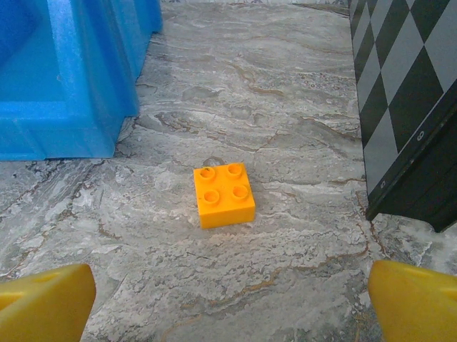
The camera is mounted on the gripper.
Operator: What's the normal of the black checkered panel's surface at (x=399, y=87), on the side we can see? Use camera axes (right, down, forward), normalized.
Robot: (-0.98, -0.18, 0.13)
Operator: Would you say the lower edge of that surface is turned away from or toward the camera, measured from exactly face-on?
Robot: toward
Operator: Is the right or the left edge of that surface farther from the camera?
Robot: the left edge
